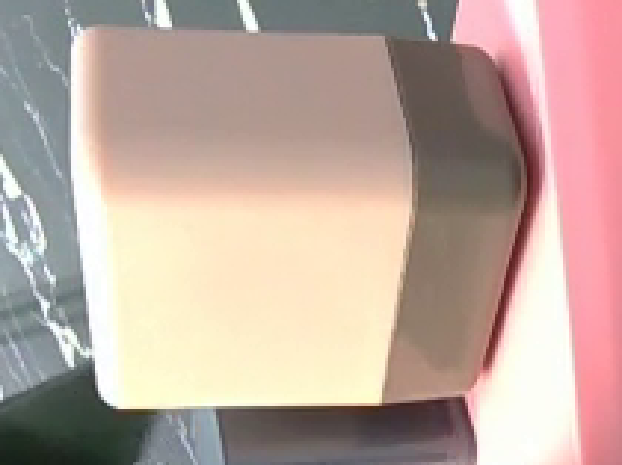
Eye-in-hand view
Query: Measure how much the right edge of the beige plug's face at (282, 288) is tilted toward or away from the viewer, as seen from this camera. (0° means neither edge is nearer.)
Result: 5 deg away from the viewer
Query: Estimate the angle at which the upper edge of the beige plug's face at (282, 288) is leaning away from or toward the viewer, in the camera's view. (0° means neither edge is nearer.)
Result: 45 deg toward the viewer
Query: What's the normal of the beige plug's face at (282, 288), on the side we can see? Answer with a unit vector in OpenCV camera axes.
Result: x=0.08, y=0.67, z=-0.74
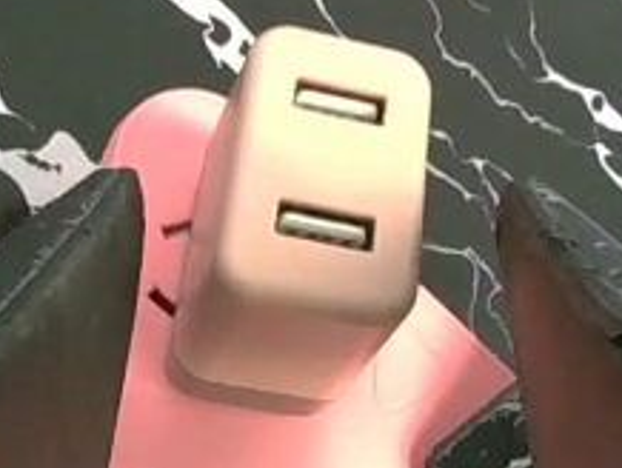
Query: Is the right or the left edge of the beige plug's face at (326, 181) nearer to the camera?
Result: The left edge
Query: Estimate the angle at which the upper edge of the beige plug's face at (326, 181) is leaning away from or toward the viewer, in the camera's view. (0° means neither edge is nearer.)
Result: 20 deg away from the viewer
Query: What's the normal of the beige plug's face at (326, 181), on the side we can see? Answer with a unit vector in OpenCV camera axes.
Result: x=0.21, y=-0.30, z=-0.93
